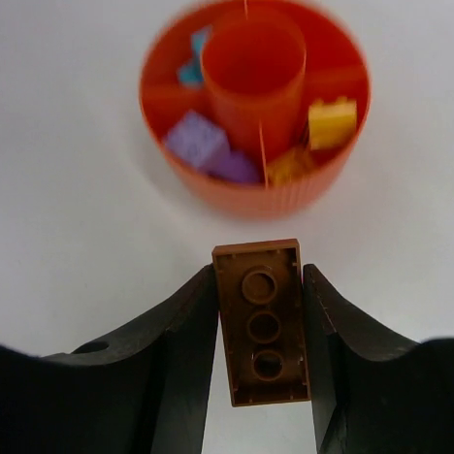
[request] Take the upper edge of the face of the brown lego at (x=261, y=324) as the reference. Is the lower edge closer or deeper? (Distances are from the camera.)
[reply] deeper
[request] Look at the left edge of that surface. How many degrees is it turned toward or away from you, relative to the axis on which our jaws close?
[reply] 2° toward
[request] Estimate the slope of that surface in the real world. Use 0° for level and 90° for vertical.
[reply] 24°
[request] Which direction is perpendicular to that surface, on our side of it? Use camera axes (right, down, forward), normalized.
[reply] [-0.09, 0.15, -0.98]
